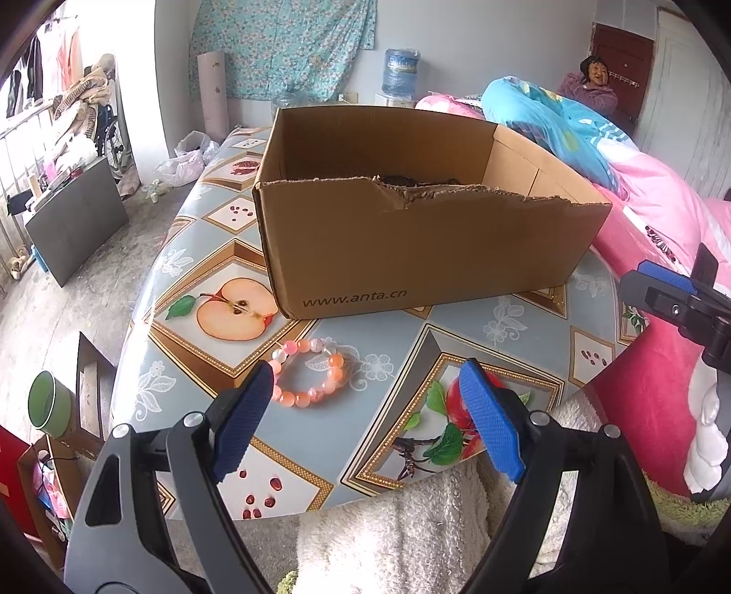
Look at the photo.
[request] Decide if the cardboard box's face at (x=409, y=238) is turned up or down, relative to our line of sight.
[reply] Down
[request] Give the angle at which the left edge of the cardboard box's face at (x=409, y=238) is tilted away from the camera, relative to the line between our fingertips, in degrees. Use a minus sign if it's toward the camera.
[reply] -11
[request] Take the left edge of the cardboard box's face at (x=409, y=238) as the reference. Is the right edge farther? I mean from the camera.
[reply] Yes
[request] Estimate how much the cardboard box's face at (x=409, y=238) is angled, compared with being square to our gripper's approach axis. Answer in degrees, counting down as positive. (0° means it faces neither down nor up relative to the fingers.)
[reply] 36
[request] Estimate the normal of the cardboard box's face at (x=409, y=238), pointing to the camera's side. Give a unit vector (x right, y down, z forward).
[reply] (0.20, 0.77, -0.60)
